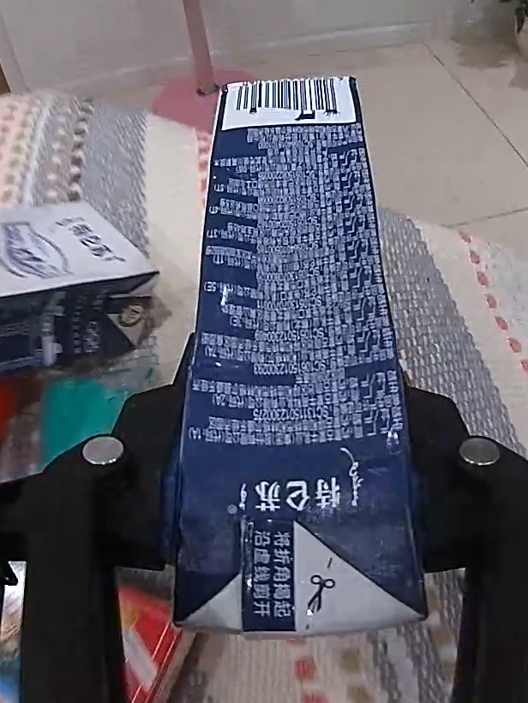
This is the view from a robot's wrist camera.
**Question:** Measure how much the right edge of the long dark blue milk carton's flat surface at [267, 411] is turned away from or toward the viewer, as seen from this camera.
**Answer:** Toward by 7 deg.

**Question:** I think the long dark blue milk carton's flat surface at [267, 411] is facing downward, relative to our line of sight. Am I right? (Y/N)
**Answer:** N

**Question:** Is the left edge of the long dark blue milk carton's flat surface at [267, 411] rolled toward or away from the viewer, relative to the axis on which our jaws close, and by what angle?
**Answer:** Away by 4 deg.

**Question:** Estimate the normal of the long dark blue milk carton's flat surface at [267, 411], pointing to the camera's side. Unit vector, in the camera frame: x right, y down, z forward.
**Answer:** [-0.11, -0.45, -0.88]

